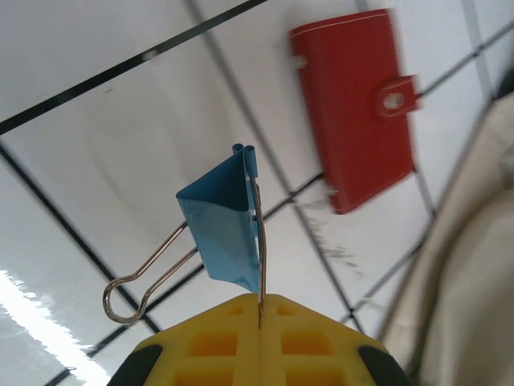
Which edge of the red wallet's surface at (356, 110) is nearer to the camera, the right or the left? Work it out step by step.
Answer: Normal (right, down, forward): [0.45, 0.15, -0.88]
Result: Left.
